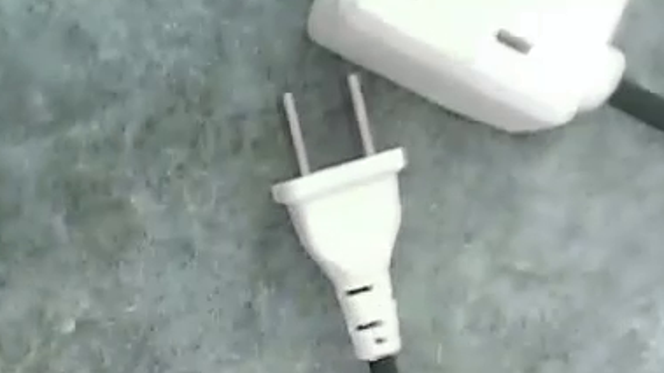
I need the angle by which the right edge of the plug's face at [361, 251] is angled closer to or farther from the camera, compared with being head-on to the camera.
20° farther
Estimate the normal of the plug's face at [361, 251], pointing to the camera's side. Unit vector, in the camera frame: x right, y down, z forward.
(0.31, 0.07, -0.95)
